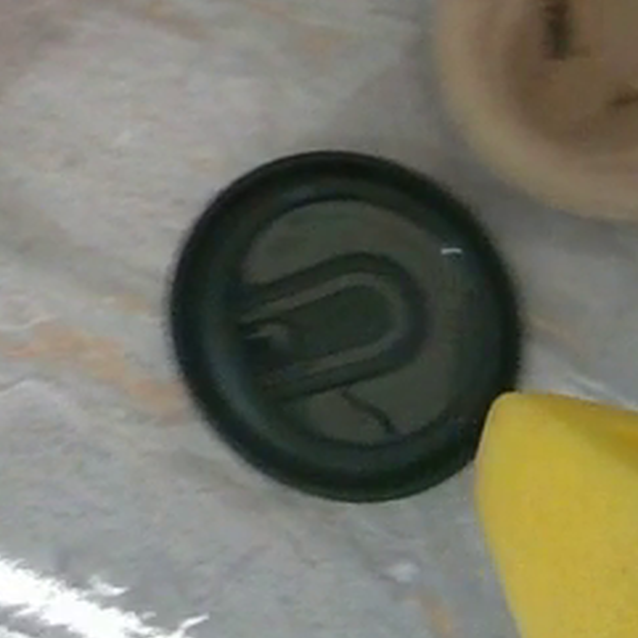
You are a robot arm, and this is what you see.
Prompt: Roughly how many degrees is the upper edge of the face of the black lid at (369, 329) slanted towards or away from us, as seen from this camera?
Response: 4° away

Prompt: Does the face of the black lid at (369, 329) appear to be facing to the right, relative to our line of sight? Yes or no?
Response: yes

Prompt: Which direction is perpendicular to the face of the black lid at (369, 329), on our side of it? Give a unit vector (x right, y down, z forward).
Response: [0.14, -0.07, -0.99]

